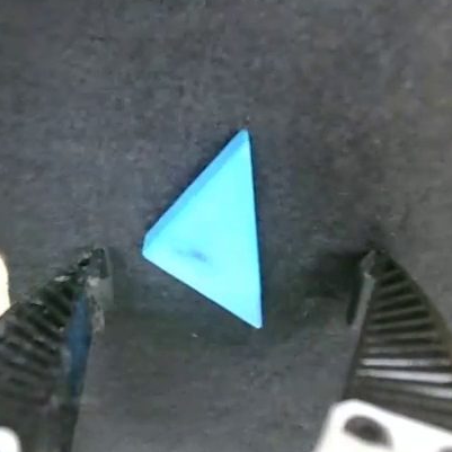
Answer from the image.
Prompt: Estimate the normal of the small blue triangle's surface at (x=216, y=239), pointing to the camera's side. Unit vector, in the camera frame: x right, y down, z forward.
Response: (0.02, 0.50, -0.87)

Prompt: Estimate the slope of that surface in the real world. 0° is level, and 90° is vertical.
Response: 2 deg

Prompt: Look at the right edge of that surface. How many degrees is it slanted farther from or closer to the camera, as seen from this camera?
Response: 0 deg

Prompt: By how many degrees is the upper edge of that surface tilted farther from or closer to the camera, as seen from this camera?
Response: 31 deg closer to the camera

